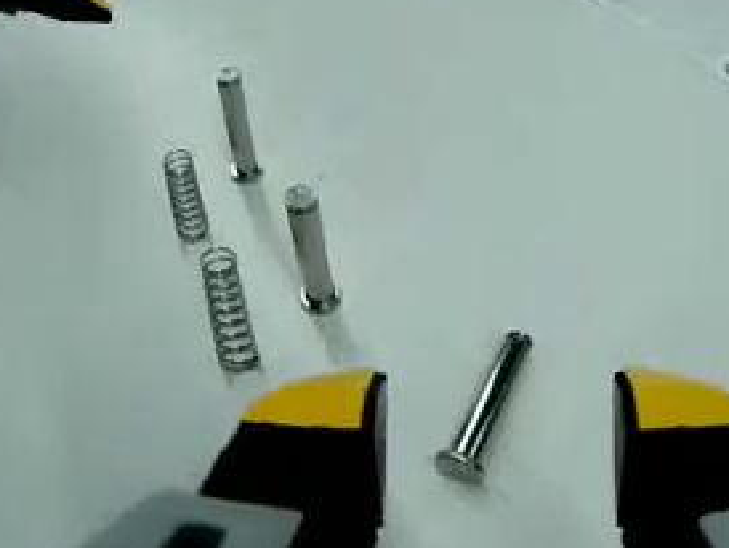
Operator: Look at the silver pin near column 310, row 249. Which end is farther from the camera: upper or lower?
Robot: The lower end
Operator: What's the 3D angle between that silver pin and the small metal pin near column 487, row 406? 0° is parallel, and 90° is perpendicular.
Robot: 87°
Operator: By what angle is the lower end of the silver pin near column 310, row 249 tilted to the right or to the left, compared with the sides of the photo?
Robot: 11° to the right
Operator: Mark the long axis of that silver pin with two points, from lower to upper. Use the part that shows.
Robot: column 323, row 312 and column 299, row 184
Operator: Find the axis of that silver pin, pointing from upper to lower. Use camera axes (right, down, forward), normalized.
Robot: [0.05, 0.61, 0.79]
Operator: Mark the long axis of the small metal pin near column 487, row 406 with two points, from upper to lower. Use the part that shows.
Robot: column 520, row 331 and column 452, row 479
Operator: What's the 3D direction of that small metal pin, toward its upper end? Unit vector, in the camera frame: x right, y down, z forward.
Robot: [0.51, -0.66, 0.55]
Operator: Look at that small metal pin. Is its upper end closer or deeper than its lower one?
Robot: Deeper
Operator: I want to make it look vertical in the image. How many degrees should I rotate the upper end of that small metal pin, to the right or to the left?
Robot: Turn it 25° to the left
